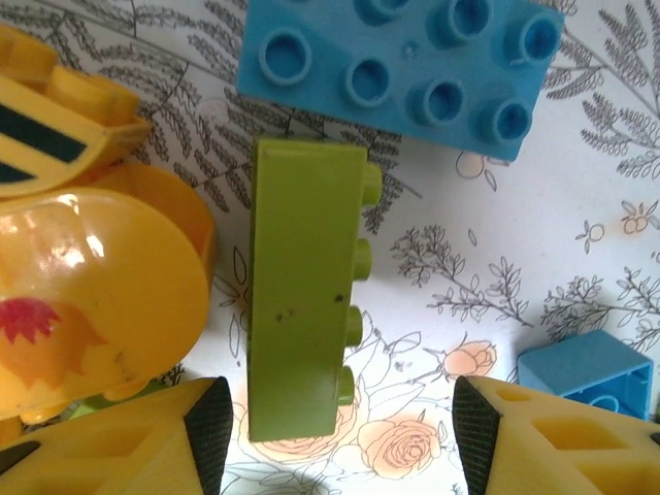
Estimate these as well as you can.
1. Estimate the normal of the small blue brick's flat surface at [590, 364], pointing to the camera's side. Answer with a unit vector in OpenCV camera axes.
(-0.26, -0.91, -0.33)
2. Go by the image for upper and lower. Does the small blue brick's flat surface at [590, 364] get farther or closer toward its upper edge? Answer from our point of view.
Farther
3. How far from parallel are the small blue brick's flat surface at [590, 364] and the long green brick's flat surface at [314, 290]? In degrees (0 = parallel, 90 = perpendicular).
89°
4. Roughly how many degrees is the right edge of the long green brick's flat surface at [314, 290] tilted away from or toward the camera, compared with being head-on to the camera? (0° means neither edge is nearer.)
12° away
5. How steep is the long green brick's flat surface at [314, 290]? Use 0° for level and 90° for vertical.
2°
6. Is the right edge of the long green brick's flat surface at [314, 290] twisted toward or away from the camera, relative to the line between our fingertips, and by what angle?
14° away
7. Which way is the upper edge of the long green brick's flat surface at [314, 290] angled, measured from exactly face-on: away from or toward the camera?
Toward
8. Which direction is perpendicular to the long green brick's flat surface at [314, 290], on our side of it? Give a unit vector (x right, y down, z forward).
(0.22, 0.30, -0.93)
